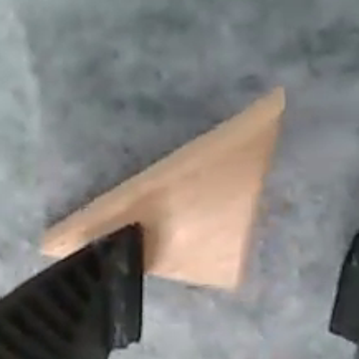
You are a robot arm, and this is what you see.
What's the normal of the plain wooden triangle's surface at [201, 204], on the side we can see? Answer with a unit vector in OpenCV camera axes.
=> x=-0.09, y=0.45, z=-0.89
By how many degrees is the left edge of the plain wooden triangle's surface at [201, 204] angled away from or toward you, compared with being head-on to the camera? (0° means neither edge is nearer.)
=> 4 degrees away from me
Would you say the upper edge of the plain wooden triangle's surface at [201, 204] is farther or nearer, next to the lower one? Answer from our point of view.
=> Nearer
